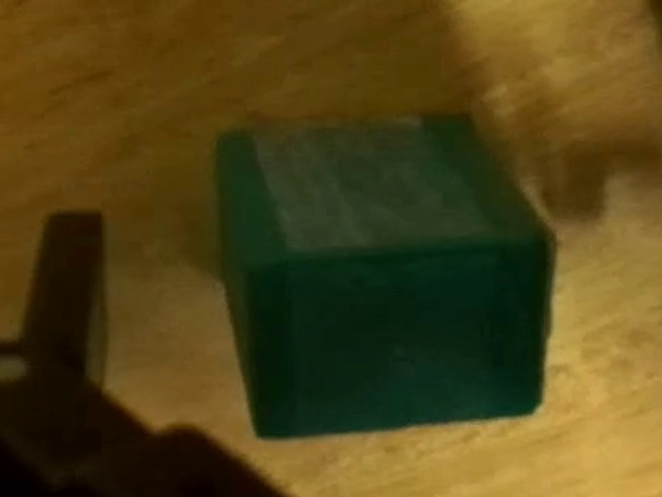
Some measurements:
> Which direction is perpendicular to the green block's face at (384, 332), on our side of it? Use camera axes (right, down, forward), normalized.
(0.14, 0.42, -0.90)
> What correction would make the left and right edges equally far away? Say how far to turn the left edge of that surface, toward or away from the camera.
turn it away from the camera by 12°
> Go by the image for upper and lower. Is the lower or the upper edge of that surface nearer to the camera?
the upper edge
